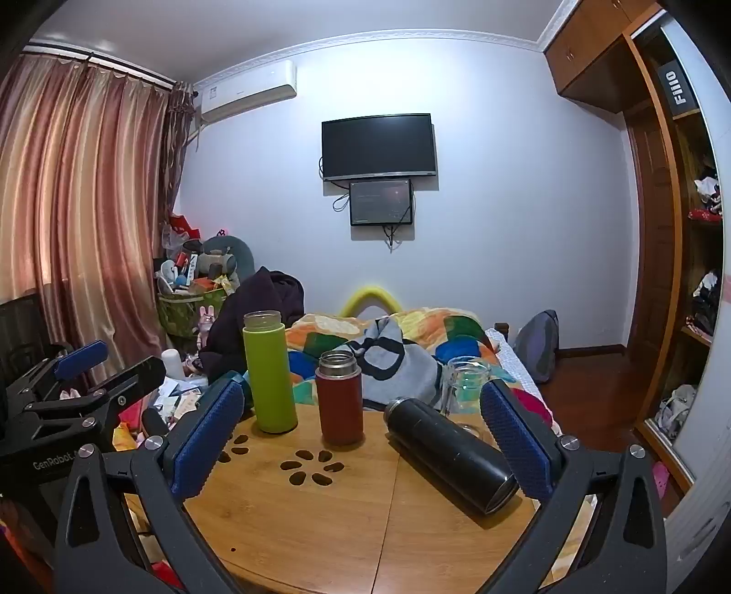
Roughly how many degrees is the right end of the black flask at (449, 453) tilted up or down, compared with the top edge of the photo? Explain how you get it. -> Ends: right (509, 500); left (389, 403)
Result: down by 39 degrees
